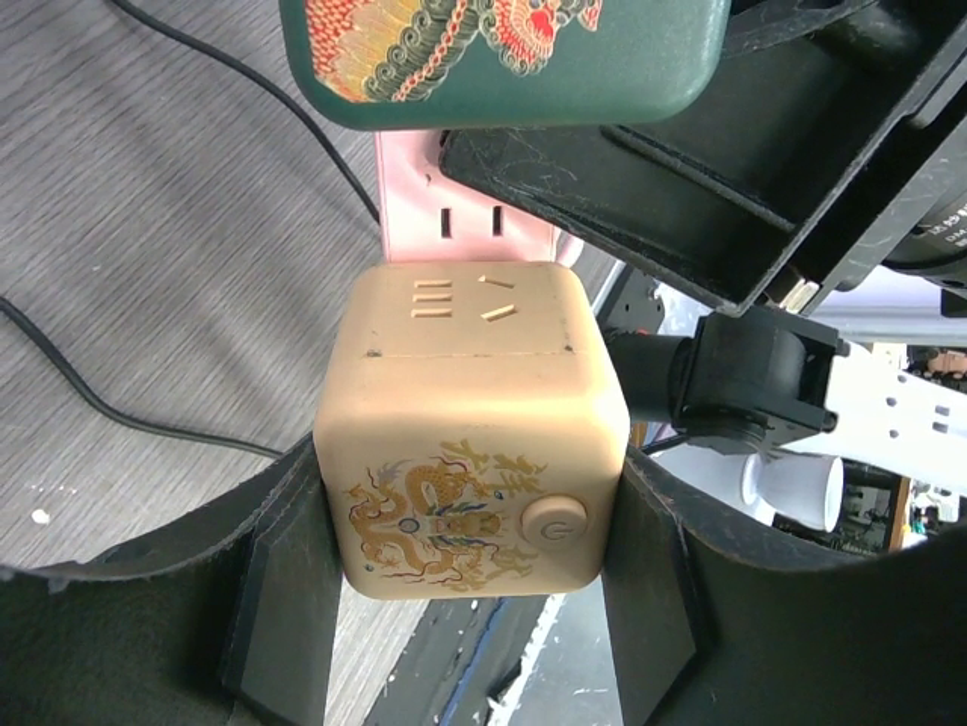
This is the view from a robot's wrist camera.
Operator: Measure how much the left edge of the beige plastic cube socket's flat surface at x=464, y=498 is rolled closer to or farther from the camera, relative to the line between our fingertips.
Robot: closer to the camera by 2 degrees
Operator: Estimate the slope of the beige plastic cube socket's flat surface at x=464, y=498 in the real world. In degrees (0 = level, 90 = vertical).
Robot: 51 degrees
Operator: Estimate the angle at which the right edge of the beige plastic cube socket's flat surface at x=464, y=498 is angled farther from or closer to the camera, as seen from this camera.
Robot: farther from the camera by 2 degrees
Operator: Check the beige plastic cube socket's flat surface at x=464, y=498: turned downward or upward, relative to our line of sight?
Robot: downward
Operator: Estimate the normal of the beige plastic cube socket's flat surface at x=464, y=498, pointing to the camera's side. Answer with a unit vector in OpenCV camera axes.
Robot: x=0.05, y=0.53, z=-0.85
